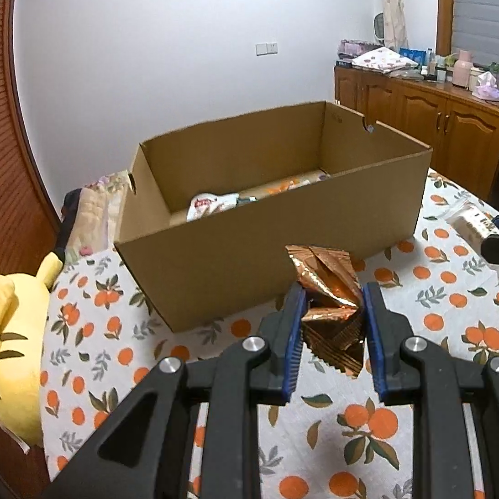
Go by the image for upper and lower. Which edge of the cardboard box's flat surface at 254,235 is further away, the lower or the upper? lower
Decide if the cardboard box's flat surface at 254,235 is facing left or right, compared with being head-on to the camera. right
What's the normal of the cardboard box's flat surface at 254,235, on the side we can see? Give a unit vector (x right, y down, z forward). x=0.31, y=0.63, z=-0.71
